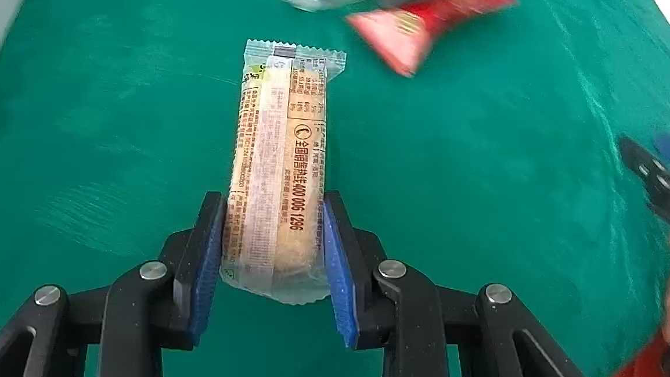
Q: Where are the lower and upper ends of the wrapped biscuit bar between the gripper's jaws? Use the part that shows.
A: (273, 303) and (288, 41)
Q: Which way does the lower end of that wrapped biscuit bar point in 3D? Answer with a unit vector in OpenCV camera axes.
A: (0.01, 0.95, -0.30)
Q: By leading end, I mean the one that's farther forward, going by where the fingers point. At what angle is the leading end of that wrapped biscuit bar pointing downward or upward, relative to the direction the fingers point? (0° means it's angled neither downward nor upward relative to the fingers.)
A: 45 degrees up
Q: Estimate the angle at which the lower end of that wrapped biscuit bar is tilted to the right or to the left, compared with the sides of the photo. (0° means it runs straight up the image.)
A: 3 degrees left
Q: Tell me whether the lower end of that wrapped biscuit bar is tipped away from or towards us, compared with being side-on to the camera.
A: Towards
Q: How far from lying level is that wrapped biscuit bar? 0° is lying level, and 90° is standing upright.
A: 2 degrees
